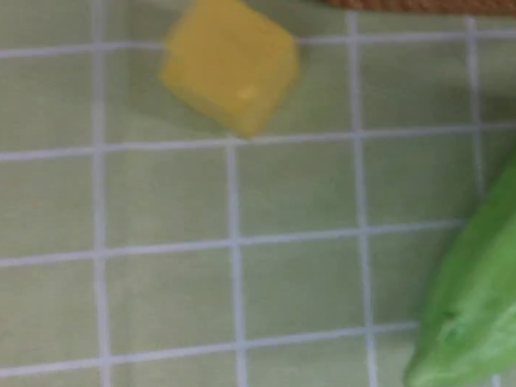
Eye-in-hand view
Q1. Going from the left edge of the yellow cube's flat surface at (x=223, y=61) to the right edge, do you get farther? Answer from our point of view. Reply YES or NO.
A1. NO

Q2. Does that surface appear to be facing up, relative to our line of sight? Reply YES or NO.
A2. YES

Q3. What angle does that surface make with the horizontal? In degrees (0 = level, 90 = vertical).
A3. 2 degrees

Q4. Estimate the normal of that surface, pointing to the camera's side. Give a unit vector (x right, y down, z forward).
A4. x=-0.11, y=-0.16, z=-0.98

